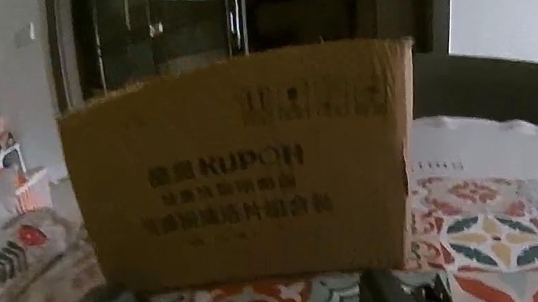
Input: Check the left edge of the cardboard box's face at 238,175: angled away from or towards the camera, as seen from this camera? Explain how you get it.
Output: Normal (right, down, forward): [-0.26, 0.31, -0.91]
Result: Away
